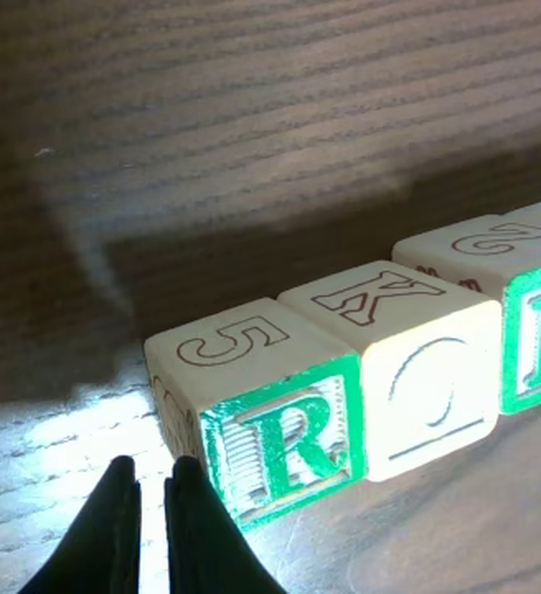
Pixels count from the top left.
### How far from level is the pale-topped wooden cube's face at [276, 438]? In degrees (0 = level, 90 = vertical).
5 deg

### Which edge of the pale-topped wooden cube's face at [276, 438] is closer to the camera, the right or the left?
the left edge

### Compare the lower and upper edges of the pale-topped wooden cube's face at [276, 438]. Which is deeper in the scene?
the lower edge

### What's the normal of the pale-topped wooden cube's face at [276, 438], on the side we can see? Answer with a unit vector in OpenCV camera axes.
[0.48, 0.21, -0.85]

